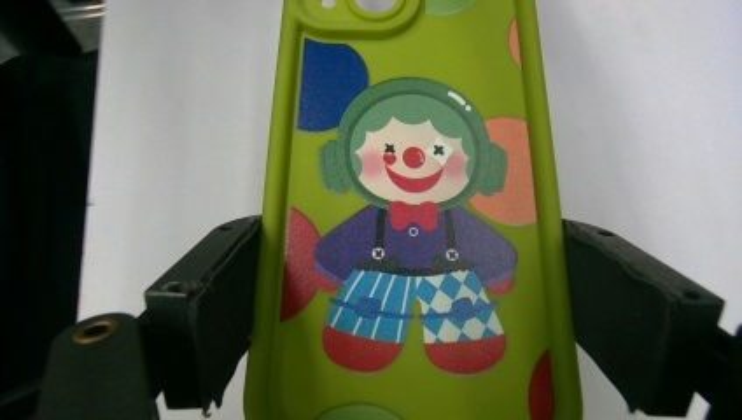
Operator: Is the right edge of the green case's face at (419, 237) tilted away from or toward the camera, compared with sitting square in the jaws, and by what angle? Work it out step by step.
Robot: Normal (right, down, forward): (0.01, -0.28, -0.96)
Line between the fingertips: (1.00, 0.01, 0.01)
Result: 0°
